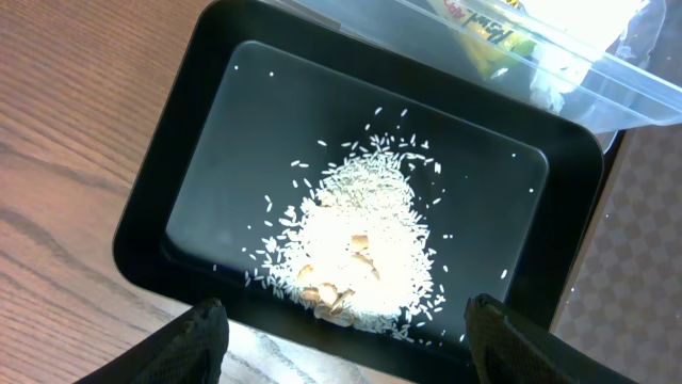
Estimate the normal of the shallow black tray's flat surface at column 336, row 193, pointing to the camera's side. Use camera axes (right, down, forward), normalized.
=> x=0.04, y=-0.03, z=-1.00
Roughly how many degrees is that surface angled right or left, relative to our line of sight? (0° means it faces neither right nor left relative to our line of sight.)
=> 2 degrees right
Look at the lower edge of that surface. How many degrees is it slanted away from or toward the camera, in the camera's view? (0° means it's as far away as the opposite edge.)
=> 1 degree toward
